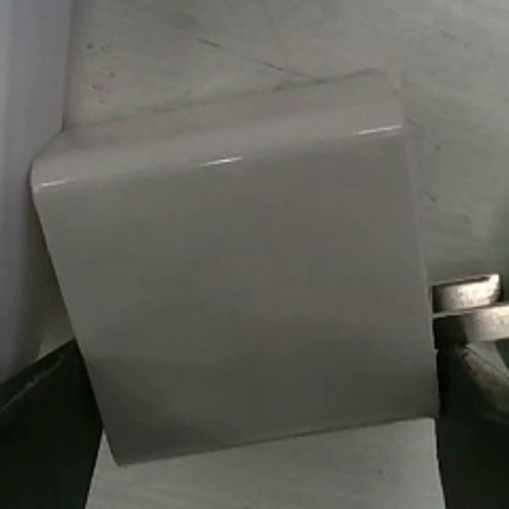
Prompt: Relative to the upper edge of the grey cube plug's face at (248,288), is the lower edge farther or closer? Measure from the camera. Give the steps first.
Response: Normal (right, down, forward): (-0.01, 0.34, -0.94)
Result: Farther

